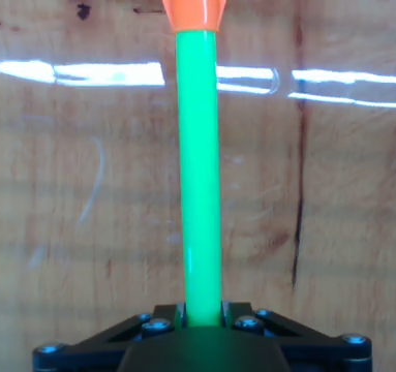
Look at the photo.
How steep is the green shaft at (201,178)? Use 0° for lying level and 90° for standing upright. 4 degrees
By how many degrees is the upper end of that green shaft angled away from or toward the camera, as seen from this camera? 5 degrees toward the camera
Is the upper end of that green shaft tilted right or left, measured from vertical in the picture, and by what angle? 2 degrees left
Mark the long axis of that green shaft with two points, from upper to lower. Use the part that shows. (196,31) and (206,325)
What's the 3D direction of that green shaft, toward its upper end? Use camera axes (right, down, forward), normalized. [-0.03, -0.99, -0.10]
